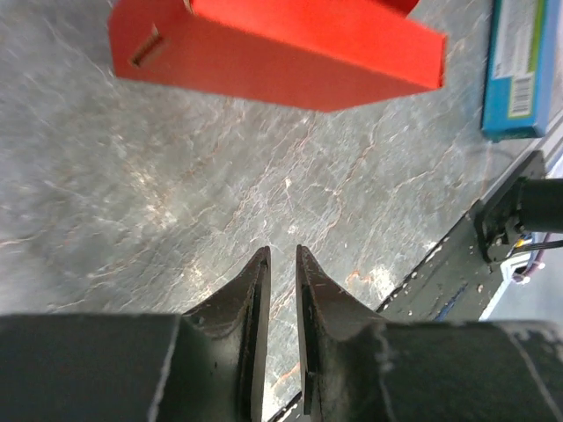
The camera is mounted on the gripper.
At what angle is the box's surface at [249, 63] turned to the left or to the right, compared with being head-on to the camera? left by 4°
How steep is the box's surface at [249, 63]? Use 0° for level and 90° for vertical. 88°
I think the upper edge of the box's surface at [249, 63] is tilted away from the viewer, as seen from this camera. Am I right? no
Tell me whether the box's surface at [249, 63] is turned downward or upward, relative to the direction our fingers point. down
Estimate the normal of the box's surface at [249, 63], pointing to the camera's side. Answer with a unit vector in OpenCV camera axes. [-0.01, 1.00, 0.08]
